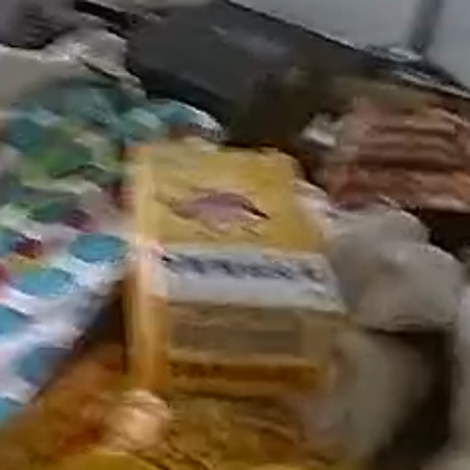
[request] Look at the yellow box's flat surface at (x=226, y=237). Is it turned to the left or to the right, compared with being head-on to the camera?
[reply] right
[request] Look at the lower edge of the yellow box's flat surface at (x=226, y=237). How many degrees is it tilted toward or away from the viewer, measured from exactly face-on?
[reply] toward by 60°
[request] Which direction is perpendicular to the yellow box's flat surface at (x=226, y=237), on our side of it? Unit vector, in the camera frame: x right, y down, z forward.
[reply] x=0.15, y=-0.85, z=-0.50
